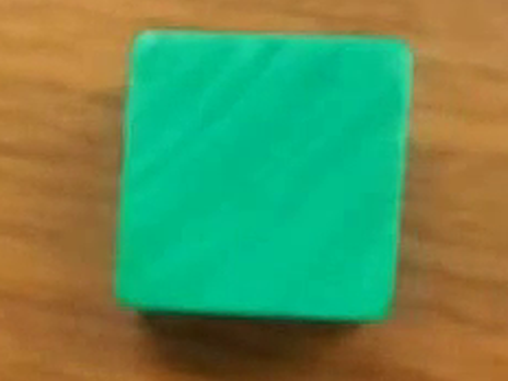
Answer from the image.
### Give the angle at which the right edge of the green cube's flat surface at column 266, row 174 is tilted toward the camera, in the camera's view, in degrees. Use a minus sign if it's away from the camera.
6

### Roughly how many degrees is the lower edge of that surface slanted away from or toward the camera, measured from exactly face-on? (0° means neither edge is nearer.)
7° toward

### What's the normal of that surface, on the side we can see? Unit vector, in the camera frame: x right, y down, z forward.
[-0.11, -0.11, -0.99]

